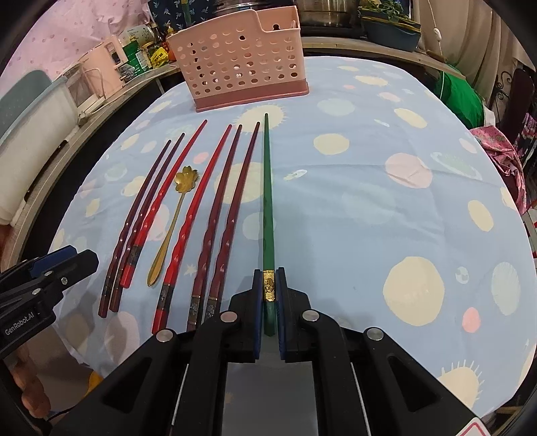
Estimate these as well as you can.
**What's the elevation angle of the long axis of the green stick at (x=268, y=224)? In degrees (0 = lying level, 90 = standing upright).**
3°

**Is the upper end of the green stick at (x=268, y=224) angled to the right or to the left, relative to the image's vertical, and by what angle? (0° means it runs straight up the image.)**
1° to the left

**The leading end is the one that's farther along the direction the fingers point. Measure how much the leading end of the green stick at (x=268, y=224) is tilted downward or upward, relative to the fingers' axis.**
40° upward

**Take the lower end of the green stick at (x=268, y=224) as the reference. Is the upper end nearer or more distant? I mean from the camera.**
more distant

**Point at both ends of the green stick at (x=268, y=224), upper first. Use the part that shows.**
(x=266, y=113) and (x=270, y=335)

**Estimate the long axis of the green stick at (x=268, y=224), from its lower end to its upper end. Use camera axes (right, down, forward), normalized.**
[-0.02, -0.80, 0.60]

